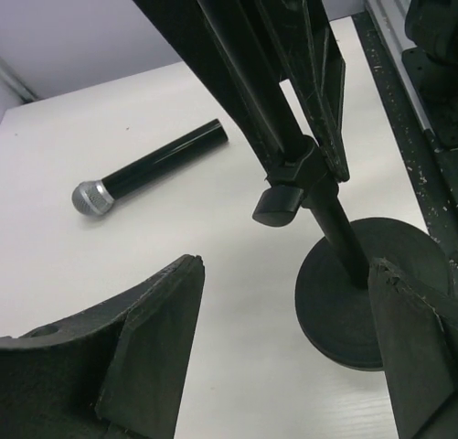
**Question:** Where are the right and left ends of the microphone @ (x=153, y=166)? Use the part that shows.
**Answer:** (x=223, y=129) and (x=75, y=208)

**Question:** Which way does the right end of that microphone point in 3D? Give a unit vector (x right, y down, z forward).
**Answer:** (0.86, -0.50, 0.01)

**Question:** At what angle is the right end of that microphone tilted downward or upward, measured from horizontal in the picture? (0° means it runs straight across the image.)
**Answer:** upward by 28°

